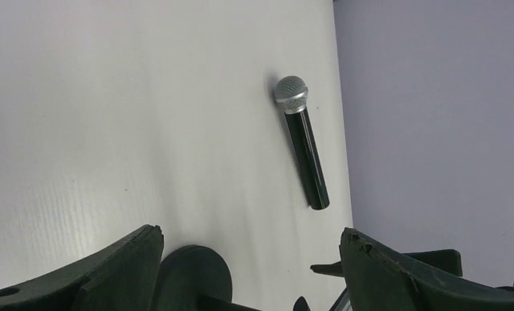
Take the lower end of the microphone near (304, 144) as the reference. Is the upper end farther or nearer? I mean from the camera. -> nearer
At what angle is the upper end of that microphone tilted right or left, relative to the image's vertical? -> 14 deg left
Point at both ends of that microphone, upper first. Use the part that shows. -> (286, 76) and (320, 209)
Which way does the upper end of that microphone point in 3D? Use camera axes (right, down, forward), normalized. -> (-0.30, -0.85, -0.42)
